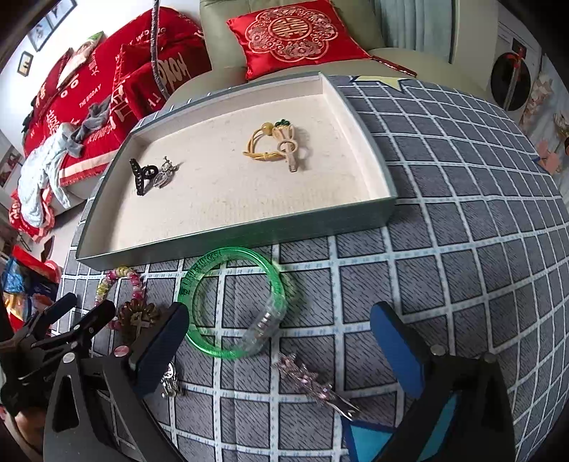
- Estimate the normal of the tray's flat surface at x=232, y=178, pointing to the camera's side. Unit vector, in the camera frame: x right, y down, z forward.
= x=-0.16, y=-0.47, z=-0.87
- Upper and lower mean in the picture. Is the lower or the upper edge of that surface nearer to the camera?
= Lower
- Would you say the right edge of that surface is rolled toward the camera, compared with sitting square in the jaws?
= Yes
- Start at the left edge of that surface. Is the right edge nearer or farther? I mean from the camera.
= Nearer
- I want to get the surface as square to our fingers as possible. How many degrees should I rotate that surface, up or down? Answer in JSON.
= {"turn": "down", "degrees": 40}
